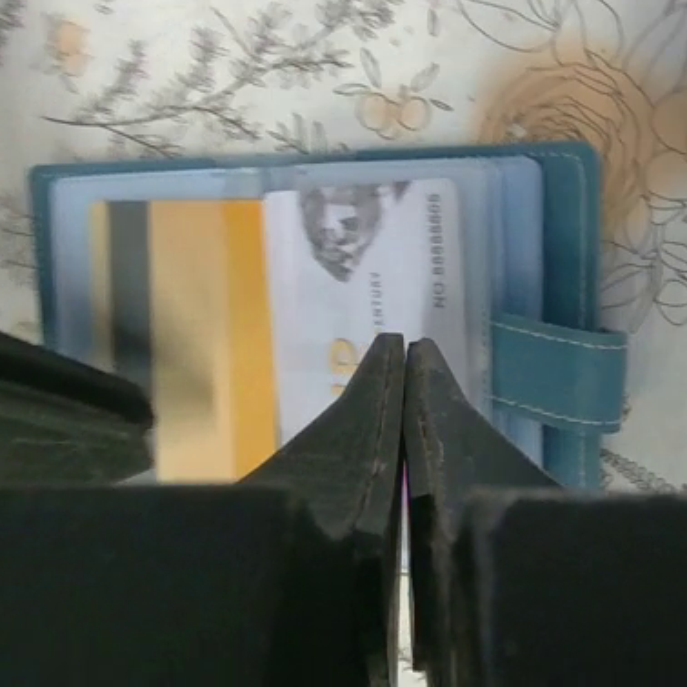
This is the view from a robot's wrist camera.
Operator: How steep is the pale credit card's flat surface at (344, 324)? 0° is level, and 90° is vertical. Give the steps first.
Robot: Normal (right, down, forward): (-0.54, 0.20, -0.82)
Up: (-0.47, 0.16, -0.87)
Result: 5 deg
